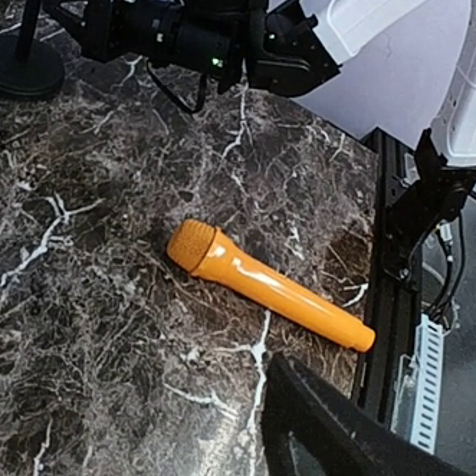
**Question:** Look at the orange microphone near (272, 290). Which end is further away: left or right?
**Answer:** right

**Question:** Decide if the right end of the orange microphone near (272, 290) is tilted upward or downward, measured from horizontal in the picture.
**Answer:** down

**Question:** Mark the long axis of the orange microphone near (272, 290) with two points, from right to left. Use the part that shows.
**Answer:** (372, 344) and (174, 234)

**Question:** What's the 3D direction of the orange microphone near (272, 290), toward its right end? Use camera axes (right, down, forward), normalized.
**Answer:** (0.82, 0.48, 0.32)

